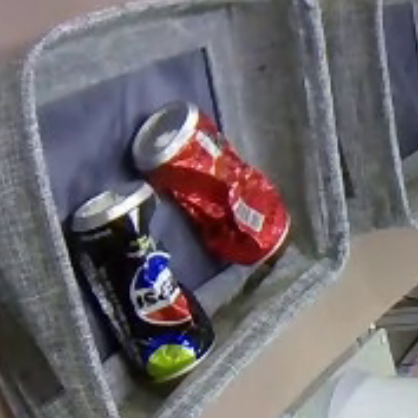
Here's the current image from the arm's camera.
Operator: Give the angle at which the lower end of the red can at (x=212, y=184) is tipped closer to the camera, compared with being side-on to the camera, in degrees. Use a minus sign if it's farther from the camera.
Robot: -38
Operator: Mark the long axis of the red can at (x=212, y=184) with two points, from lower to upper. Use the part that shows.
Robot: (x=277, y=251) and (x=149, y=117)
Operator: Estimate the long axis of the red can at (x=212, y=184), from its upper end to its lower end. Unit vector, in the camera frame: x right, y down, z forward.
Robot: (0.57, 0.54, 0.62)
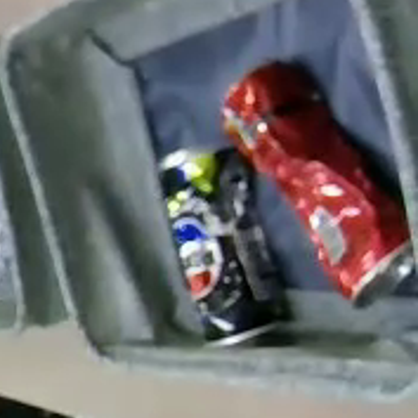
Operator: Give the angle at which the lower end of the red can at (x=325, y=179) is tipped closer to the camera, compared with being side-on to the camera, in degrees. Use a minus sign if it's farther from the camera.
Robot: 22
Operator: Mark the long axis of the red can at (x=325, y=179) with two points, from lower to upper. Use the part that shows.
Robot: (x=392, y=290) and (x=250, y=73)
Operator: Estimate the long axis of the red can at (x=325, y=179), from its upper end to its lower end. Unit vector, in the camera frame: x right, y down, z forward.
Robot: (0.49, 0.77, -0.42)
